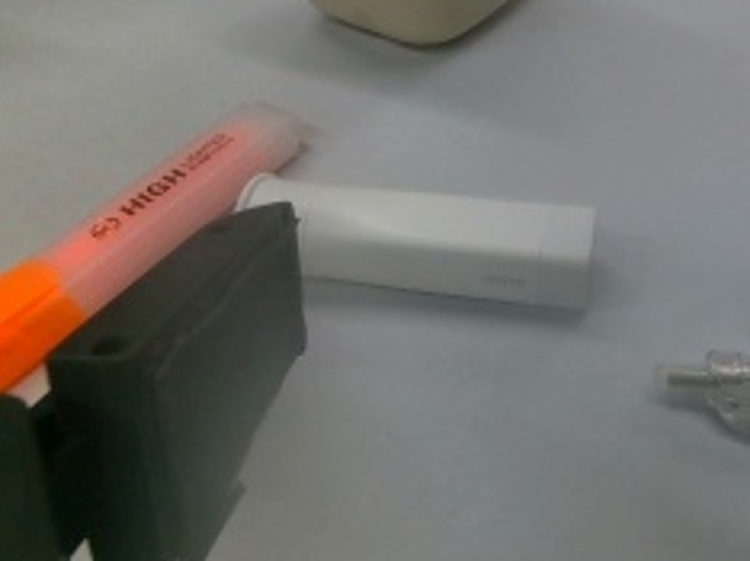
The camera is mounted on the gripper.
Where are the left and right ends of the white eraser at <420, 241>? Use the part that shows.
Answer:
<237, 216> and <593, 264>
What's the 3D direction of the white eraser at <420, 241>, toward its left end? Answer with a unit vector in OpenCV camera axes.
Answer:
[-0.94, -0.15, 0.31]
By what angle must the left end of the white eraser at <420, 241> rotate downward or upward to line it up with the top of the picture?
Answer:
Turn it 8° down.
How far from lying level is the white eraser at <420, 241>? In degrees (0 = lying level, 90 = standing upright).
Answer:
4°.
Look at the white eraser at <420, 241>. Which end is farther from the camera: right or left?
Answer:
Left.
